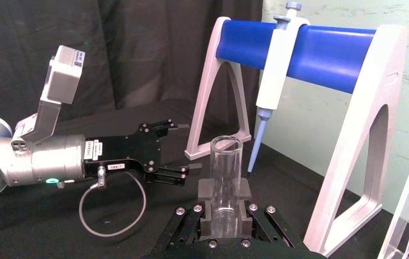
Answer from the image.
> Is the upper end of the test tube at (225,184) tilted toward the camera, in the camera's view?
yes
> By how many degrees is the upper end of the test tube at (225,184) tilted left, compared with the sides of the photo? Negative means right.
-1
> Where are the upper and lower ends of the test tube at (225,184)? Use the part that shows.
(226,135) and (224,238)
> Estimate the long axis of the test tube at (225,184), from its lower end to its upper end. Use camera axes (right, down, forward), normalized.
[-0.01, -0.94, -0.34]
